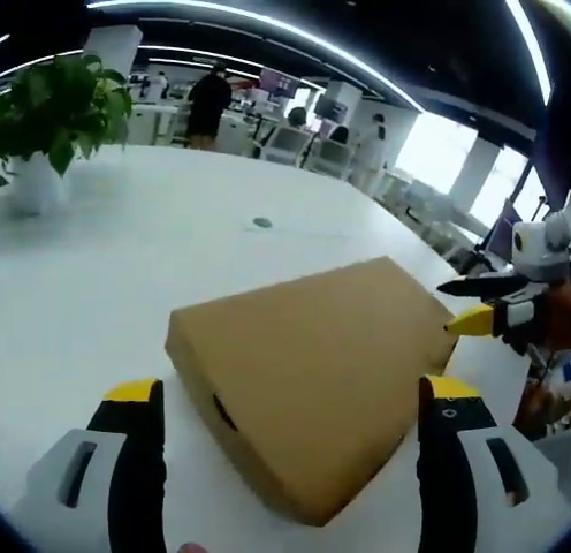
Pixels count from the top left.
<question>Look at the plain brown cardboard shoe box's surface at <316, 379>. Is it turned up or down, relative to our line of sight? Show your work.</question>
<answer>Normal (right, down, forward): x=0.32, y=-0.74, z=-0.59
Result: up</answer>
